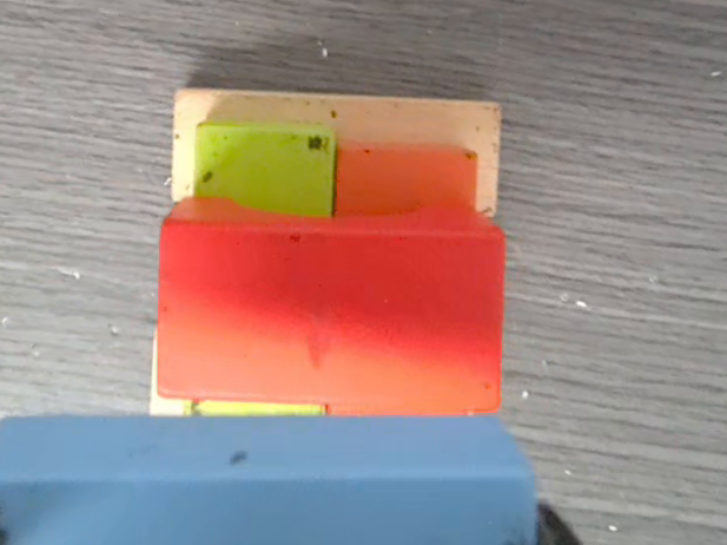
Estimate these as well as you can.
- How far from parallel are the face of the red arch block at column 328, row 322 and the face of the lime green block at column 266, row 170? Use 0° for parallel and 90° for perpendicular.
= 7°
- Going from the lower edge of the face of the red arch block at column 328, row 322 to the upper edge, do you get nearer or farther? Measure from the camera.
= nearer
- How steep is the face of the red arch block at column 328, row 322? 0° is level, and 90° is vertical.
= 4°
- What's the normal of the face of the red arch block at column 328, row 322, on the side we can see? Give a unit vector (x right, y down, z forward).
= [0.03, 0.19, -0.98]
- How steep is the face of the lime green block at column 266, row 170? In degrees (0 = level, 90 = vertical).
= 11°
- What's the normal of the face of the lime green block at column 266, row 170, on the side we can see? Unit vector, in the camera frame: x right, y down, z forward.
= [-0.01, 0.08, -1.00]
